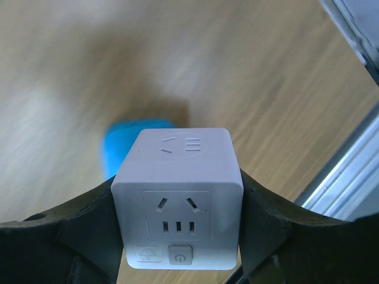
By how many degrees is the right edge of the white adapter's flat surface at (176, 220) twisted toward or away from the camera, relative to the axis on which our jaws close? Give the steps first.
Normal (right, down, forward): (-0.03, 0.40, -0.92)
Line between the fingertips: (1.00, -0.01, -0.01)
Result: Toward by 1 degree.

